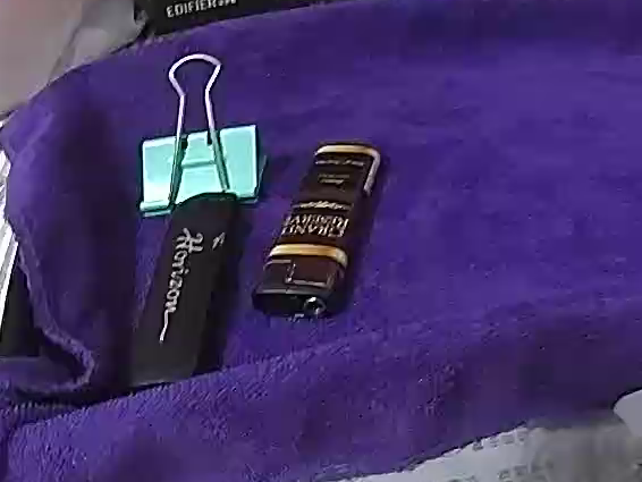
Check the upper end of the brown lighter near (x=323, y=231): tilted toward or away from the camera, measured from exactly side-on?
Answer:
away
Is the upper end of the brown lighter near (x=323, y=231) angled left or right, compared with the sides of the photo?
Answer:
right
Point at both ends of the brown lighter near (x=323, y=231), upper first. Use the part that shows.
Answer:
(x=356, y=140) and (x=293, y=323)
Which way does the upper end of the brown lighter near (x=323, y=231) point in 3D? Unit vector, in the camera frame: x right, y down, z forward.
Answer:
[0.21, -0.64, 0.74]
